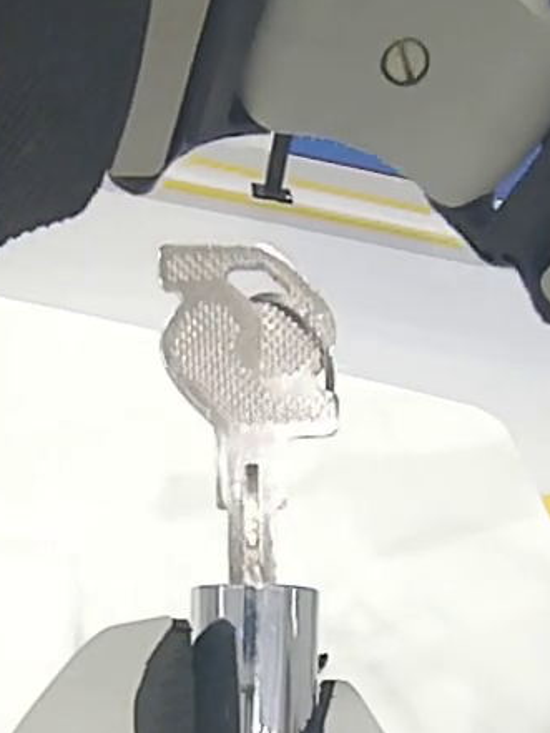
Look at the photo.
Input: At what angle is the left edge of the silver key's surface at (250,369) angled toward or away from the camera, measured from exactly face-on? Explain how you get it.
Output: Normal (right, down, forward): (0.12, -0.48, -0.87)
Result: 6° toward the camera
